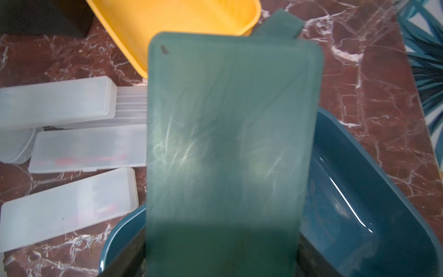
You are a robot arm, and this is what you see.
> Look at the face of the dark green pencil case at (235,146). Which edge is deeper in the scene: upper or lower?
lower
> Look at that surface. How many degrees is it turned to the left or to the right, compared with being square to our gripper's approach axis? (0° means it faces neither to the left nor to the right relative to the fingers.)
1 degree left
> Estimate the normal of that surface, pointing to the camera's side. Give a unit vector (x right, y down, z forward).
(0.00, 0.12, -0.99)
